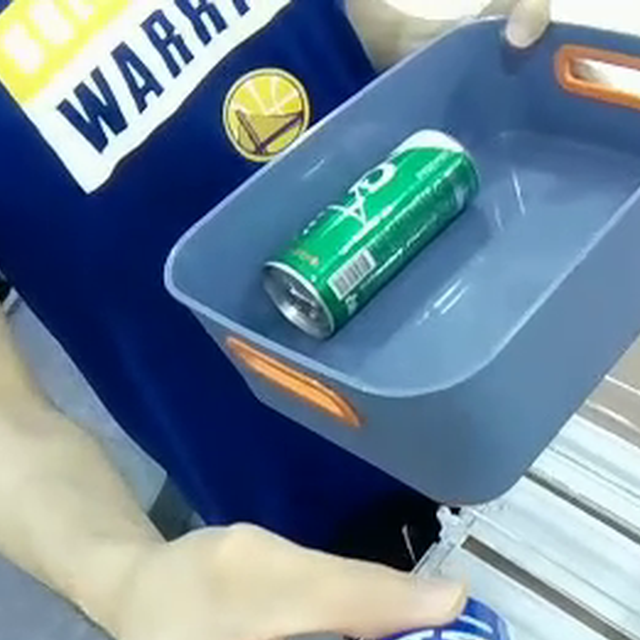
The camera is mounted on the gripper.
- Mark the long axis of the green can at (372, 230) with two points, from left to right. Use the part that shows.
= (282, 314) and (464, 148)
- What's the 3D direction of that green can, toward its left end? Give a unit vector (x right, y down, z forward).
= (-0.67, 0.66, -0.33)
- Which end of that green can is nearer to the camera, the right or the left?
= The left end
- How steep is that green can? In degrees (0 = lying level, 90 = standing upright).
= 2 degrees
